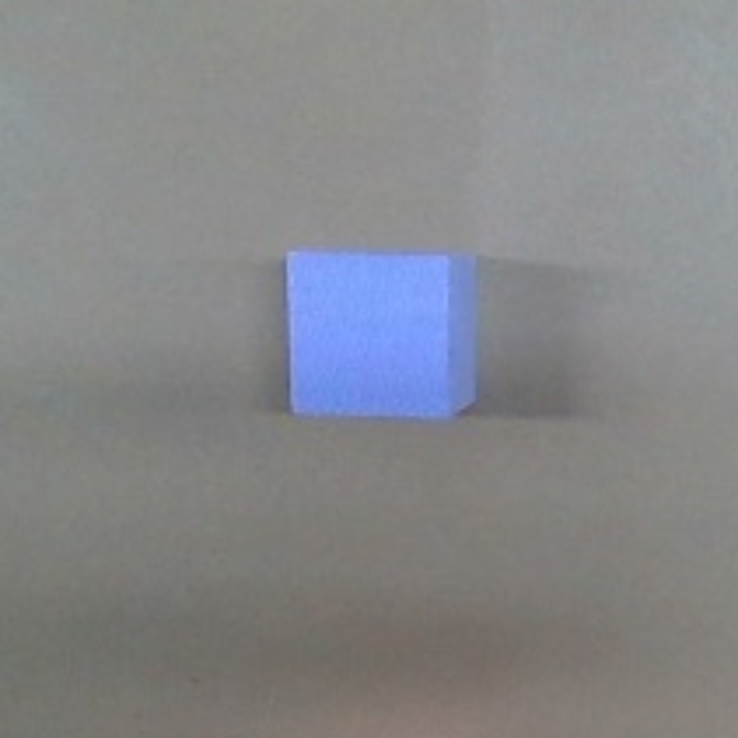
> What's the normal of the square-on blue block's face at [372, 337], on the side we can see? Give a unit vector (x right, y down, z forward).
x=-0.23, y=0.10, z=-0.97
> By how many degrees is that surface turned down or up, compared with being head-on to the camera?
Down by 4 deg.
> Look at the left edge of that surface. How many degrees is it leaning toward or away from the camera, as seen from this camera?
Away from the camera by 13 deg.
